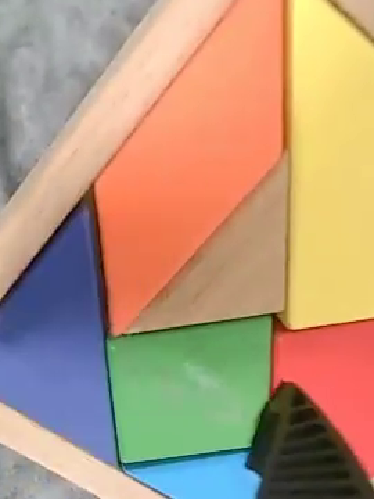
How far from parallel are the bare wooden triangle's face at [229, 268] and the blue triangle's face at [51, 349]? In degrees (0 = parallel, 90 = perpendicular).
1°

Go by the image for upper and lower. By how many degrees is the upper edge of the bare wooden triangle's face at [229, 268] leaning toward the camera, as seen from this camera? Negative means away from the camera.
25

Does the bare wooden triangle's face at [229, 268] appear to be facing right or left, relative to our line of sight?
right

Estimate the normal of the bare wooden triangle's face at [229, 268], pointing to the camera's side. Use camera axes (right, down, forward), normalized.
x=0.23, y=0.38, z=-0.89

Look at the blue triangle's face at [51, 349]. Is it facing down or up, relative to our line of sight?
down

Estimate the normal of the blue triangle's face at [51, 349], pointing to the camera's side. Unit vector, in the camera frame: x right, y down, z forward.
x=0.21, y=0.39, z=-0.90

